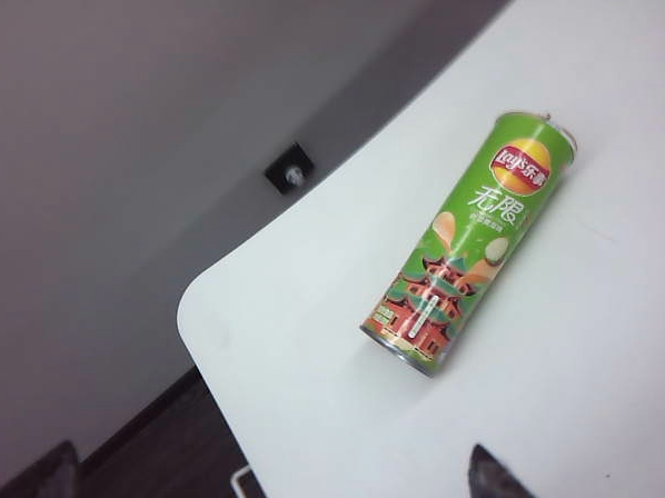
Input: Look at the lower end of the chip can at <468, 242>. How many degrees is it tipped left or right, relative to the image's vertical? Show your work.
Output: Ends: lower <395, 355>; upper <549, 116>
Result: left by 33 degrees
